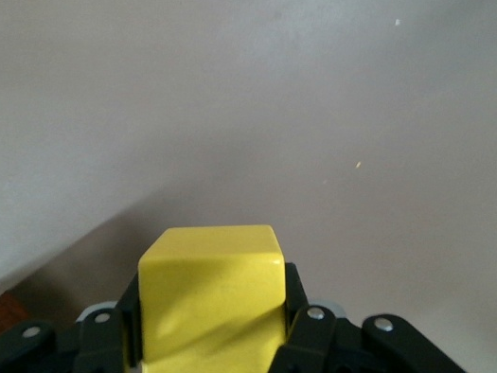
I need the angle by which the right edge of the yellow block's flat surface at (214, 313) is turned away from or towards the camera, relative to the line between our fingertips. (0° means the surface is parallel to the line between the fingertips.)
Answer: 0°
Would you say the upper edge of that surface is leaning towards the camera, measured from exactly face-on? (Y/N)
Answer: Y
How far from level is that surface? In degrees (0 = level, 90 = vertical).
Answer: 10°
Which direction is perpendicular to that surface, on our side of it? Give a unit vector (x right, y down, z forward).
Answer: x=0.03, y=0.10, z=-0.99
